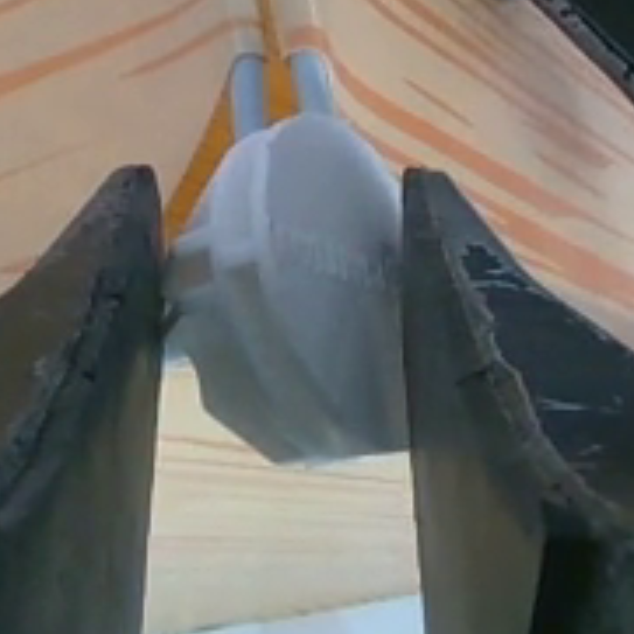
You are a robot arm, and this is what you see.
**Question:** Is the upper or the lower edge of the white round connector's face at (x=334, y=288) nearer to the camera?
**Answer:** the lower edge

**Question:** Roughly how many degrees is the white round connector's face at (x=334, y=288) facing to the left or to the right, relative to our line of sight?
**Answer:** to the right by 51°

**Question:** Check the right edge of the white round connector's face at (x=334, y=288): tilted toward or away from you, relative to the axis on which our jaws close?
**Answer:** away from me

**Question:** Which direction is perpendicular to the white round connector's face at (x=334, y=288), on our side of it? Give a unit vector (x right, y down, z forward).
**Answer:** [0.75, -0.19, -0.63]

